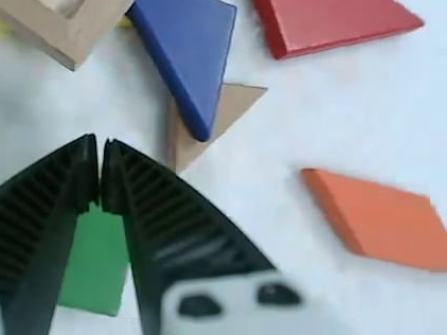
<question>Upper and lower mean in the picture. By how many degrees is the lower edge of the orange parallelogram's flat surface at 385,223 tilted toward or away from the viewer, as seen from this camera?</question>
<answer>Toward by 4°</answer>
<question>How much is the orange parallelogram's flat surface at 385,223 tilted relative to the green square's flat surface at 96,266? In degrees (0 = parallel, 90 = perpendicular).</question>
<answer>5°</answer>
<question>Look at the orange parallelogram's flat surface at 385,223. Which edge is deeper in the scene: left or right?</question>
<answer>Right</answer>
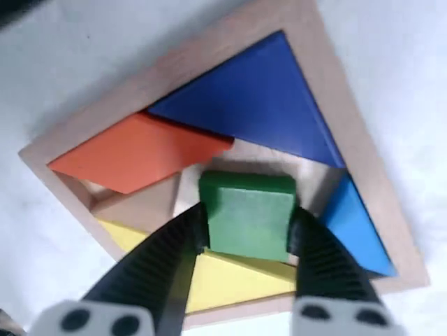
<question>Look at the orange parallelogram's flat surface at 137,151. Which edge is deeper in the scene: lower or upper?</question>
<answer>Lower</answer>
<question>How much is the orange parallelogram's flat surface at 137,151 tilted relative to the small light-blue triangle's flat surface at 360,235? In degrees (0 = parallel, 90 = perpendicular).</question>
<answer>5°</answer>
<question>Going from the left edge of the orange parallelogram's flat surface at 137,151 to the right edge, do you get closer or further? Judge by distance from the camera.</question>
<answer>Closer</answer>
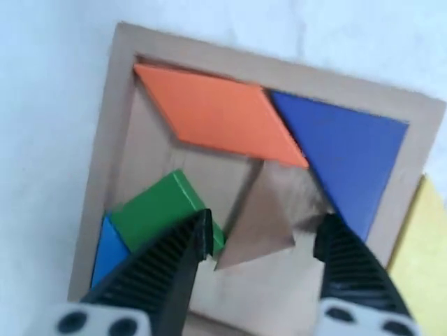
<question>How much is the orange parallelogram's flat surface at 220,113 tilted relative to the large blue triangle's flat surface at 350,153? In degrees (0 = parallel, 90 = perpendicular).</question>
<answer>5°</answer>
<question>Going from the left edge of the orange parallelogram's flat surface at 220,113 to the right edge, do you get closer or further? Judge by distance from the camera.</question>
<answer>Closer</answer>
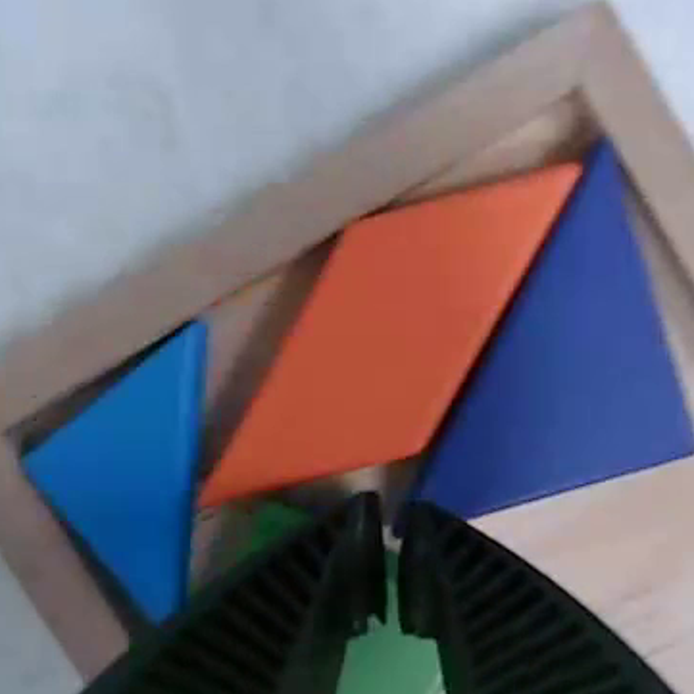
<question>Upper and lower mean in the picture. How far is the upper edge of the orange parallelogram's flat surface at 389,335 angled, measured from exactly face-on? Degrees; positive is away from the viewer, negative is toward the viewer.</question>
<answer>-4</answer>
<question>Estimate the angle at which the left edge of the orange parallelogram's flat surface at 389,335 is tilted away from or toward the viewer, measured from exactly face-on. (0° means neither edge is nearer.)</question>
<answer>Away by 2°</answer>
